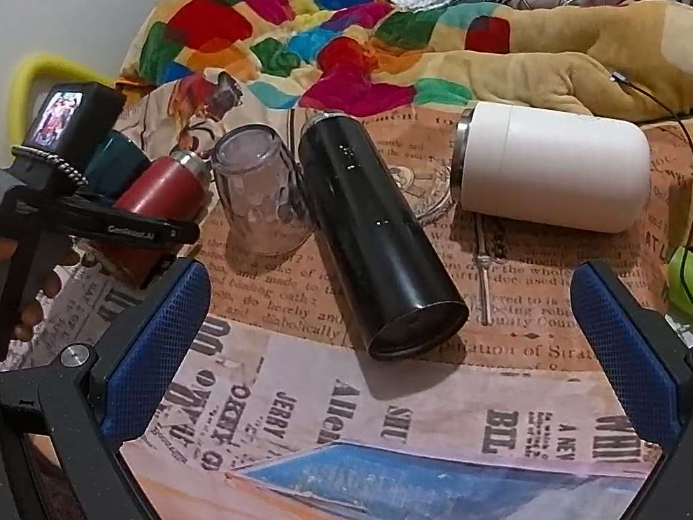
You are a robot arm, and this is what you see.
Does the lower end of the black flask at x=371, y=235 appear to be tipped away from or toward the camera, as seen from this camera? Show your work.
Ends: lower x=430, y=350; upper x=315, y=117
Axis, upper to lower (right, down, forward): x=0.30, y=0.74, z=-0.59
Result: Toward

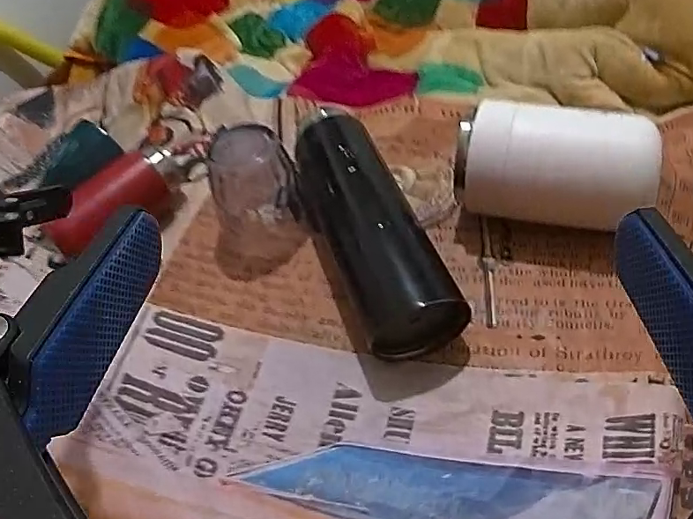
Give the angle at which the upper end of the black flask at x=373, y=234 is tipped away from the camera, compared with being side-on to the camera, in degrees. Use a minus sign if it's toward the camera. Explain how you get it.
Ends: upper x=313, y=117; lower x=435, y=349
Axis, lower to upper (right, down, forward): x=-0.32, y=-0.72, z=0.61
Result: 42

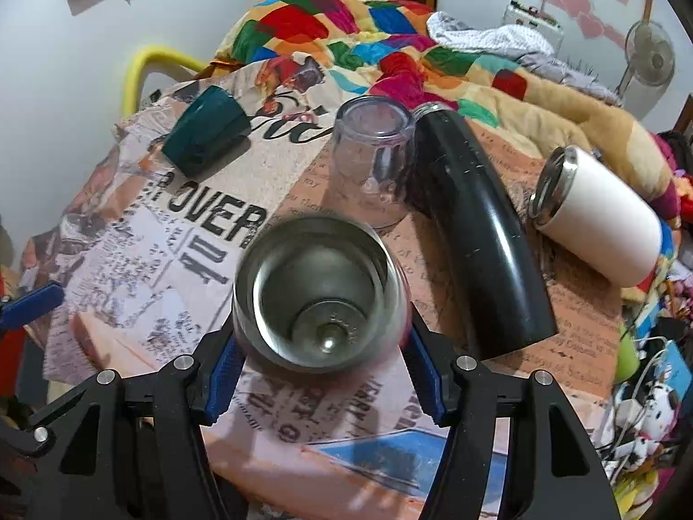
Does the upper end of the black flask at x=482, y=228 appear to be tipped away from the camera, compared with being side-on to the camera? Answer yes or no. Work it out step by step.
Ends: upper x=427, y=113; lower x=517, y=351
Axis, lower to upper (right, down, forward): x=-0.12, y=-0.90, z=0.42
Result: Yes

